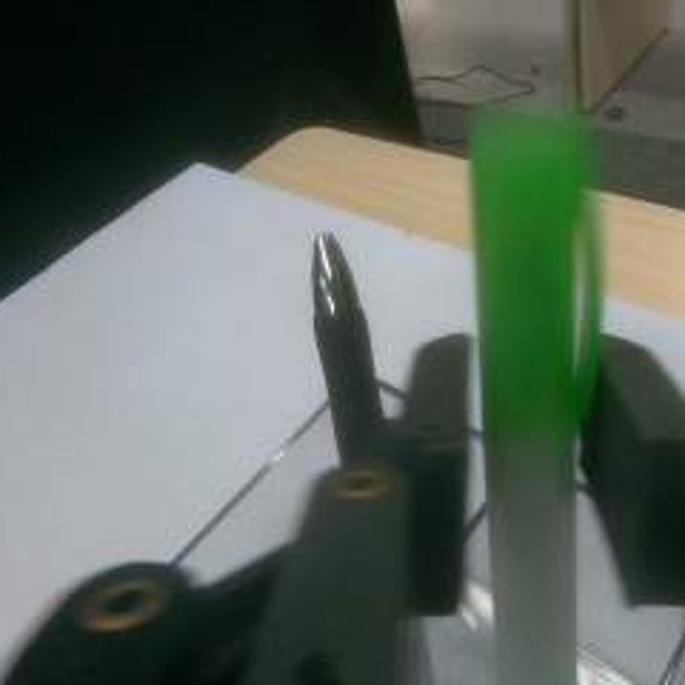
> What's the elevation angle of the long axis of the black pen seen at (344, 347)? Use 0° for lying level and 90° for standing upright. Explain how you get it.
Ends: lower (364, 458); upper (324, 234)
Axis, upper to lower (right, down, forward): x=0.16, y=0.94, z=0.29
Up: x=-0.30, y=-0.66, z=-0.69
Result: 60 degrees.
